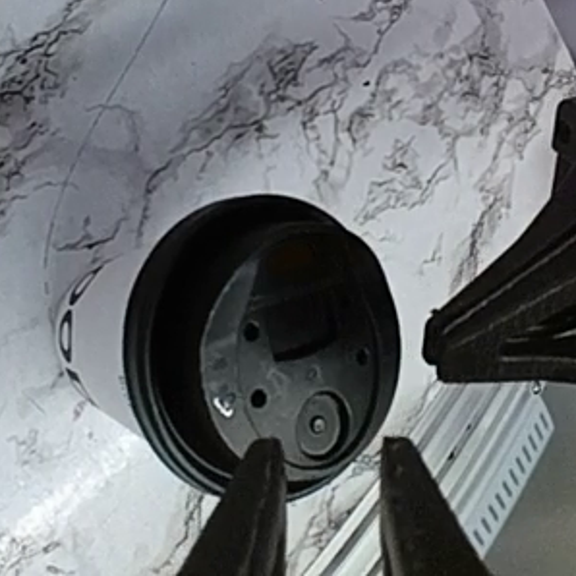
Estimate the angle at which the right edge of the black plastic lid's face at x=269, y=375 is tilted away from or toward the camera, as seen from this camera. Away by 39°
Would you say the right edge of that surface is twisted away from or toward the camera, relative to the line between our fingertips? Away
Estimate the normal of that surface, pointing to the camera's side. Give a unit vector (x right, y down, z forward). x=0.64, y=-0.01, z=-0.77
